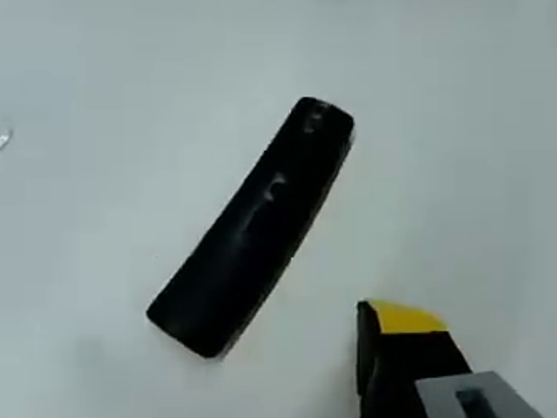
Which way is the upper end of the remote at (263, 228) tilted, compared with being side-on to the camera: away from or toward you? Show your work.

Ends: upper (333, 105); lower (181, 343)
Axis, lower to upper (right, down, forward): x=0.47, y=-0.79, z=0.40
Result: Away from me.

